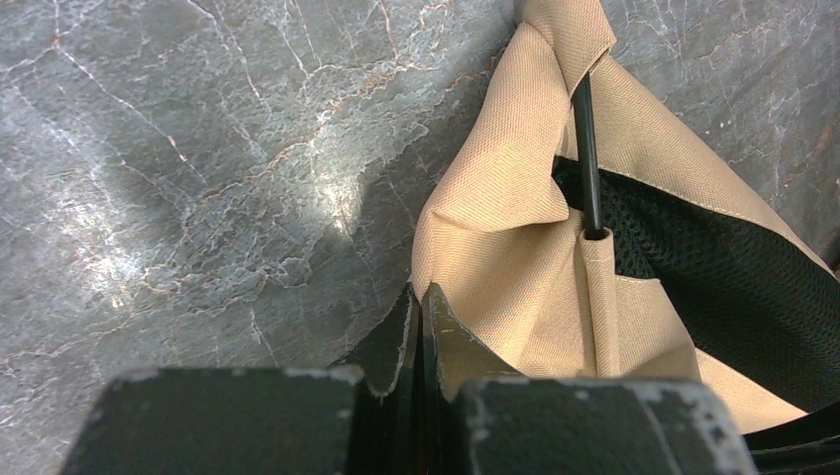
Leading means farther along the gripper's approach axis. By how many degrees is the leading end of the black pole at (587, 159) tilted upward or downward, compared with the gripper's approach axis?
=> upward by 48 degrees
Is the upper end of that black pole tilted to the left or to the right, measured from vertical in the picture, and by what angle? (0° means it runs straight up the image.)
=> to the left by 6 degrees
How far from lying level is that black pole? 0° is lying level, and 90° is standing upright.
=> 11 degrees
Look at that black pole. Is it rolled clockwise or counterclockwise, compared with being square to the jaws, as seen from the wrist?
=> counterclockwise
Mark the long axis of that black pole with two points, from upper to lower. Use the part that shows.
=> (579, 75) and (595, 240)
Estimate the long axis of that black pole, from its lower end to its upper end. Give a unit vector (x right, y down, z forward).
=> (-0.15, -0.98, -0.13)
